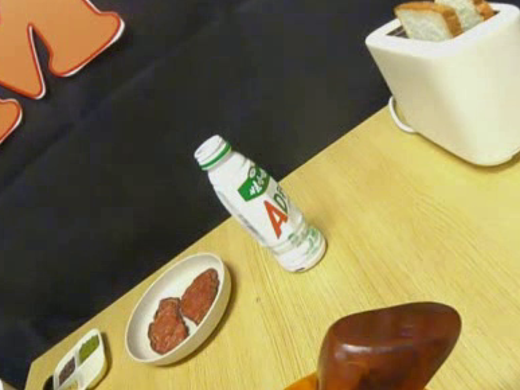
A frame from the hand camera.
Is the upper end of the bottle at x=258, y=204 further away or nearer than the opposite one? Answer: Nearer
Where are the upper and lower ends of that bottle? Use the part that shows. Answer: x=203, y=142 and x=315, y=265
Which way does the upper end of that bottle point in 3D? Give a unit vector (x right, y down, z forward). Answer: [-0.60, -0.75, -0.27]
